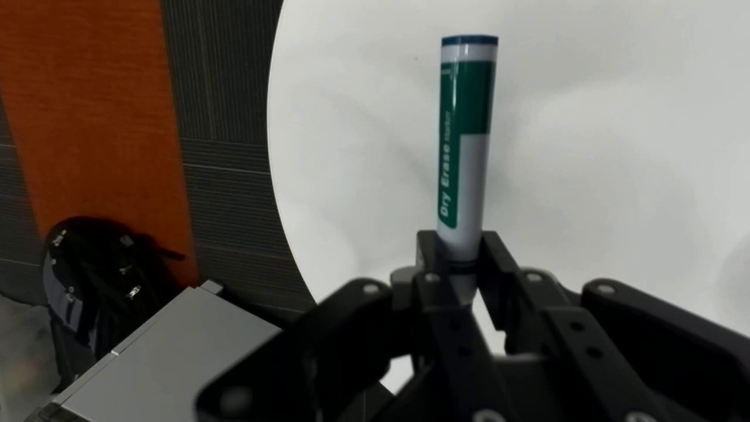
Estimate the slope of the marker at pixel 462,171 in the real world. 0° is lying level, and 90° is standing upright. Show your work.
Ends: upper 467,35; lower 458,300
Axis, lower to upper (right, down, forward): (-0.04, -0.94, -0.35)
Up: (-0.24, 0.35, -0.90)
Result: 1°.
